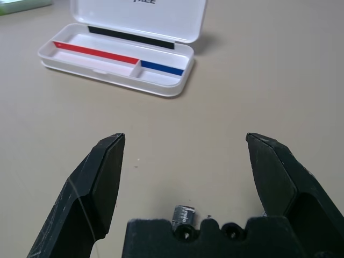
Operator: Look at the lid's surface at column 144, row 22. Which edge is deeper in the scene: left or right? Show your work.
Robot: Normal (right, down, forward): x=-0.22, y=0.33, z=-0.92
Result: Left
